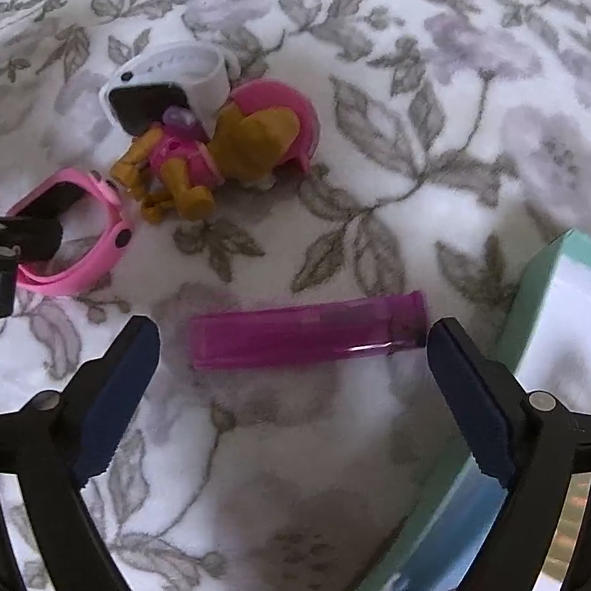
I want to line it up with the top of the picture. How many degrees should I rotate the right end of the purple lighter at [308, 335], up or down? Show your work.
Ends: right [428, 319]; left [189, 343]
Result: turn it 6° down
